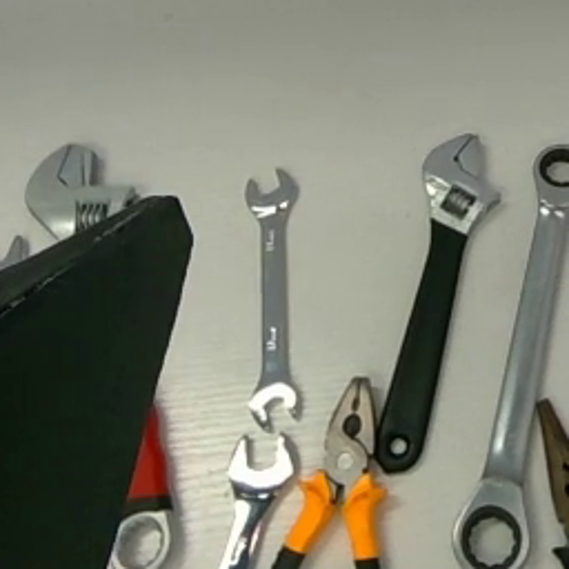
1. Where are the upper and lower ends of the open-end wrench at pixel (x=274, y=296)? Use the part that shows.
(x=273, y=170) and (x=275, y=429)
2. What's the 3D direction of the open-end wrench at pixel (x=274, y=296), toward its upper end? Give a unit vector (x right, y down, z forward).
(-0.03, -0.91, 0.40)
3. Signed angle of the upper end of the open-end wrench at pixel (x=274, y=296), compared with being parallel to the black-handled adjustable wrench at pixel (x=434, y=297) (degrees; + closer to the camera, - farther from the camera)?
-7
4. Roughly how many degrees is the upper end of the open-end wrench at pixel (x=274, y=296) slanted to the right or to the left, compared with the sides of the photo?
Left by 1°.
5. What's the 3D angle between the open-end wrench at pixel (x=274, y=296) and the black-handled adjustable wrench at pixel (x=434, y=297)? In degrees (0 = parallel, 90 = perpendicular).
19°.
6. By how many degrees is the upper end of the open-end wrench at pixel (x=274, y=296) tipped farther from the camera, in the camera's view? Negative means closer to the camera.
24
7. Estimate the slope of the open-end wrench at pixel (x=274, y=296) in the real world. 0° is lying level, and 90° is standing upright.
0°.
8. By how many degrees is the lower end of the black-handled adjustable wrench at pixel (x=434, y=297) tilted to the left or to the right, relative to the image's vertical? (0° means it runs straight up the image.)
Left by 13°.
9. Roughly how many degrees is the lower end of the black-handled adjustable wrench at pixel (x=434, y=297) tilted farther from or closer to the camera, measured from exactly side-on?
Closer by 19°.
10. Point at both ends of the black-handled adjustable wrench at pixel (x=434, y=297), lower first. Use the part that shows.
(x=394, y=474) and (x=470, y=134)
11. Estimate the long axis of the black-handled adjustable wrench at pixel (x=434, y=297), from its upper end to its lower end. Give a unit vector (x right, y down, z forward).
(-0.28, 0.91, -0.29)
